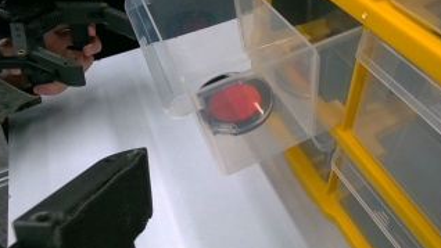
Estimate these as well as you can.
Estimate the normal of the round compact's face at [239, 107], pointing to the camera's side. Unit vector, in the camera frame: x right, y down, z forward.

x=0.38, y=0.69, z=-0.62

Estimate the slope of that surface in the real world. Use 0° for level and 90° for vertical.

88°.

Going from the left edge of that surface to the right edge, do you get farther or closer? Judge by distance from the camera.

Farther.

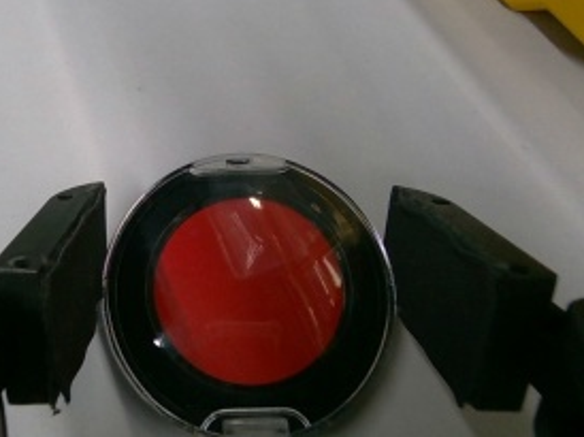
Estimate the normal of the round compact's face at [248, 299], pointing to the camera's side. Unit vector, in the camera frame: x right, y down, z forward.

x=0.10, y=-0.28, z=-0.95

